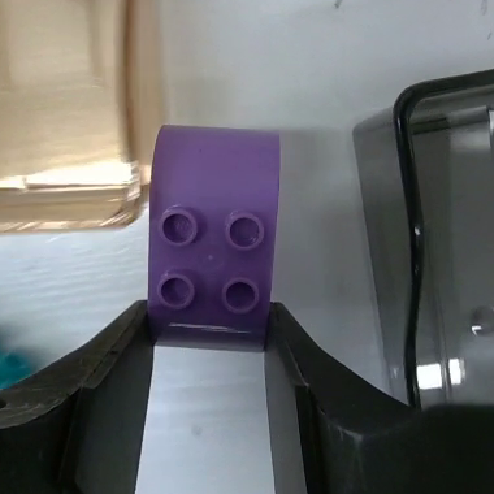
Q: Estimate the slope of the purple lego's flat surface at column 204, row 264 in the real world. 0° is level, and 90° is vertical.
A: 2°
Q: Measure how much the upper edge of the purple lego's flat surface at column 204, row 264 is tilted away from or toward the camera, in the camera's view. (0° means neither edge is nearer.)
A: 13° toward
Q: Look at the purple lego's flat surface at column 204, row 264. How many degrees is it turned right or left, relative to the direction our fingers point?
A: 2° left
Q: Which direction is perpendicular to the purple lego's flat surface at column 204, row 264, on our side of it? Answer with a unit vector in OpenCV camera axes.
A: x=0.00, y=0.19, z=-0.98
